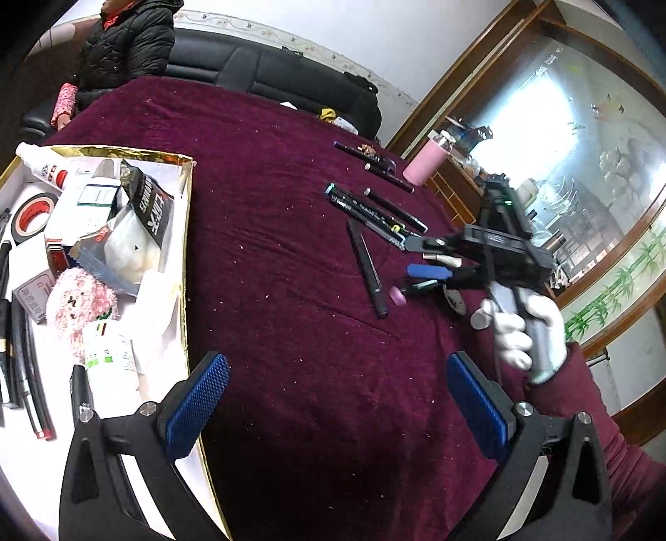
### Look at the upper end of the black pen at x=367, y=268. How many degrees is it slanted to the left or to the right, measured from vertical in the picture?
18° to the left

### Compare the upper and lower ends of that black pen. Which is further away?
The upper end

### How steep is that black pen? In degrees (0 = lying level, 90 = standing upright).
0°

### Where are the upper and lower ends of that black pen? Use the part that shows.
x=350, y=219 and x=383, y=318

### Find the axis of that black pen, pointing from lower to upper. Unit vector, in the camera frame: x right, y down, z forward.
x=-0.19, y=-0.80, z=0.56

